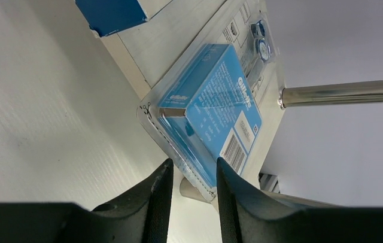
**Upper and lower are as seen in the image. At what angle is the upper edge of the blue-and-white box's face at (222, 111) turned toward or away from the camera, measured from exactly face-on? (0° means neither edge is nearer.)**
2° away

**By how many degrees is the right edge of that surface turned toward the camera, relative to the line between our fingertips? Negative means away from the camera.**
-51

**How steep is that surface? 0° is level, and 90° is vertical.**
1°

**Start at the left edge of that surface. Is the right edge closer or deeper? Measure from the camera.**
deeper

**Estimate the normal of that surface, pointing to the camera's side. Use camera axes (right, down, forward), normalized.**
[0.77, 0.01, -0.64]

